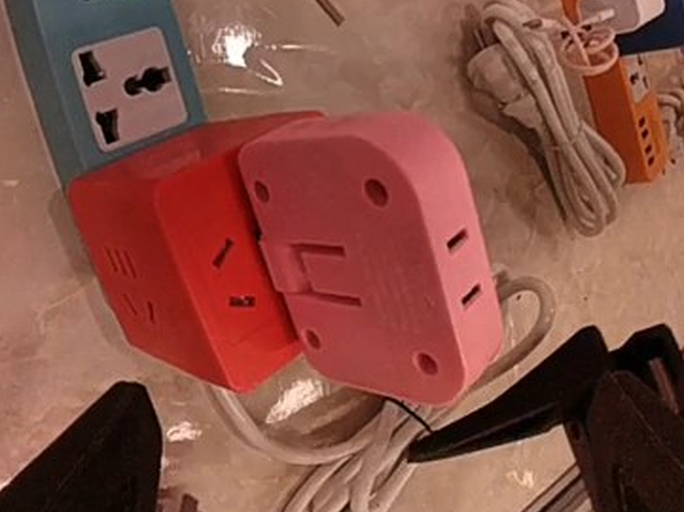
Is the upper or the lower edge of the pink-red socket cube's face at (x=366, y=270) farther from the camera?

the lower edge

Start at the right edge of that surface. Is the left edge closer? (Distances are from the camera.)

no

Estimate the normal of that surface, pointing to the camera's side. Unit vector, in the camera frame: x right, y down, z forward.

x=-0.66, y=0.46, z=-0.60

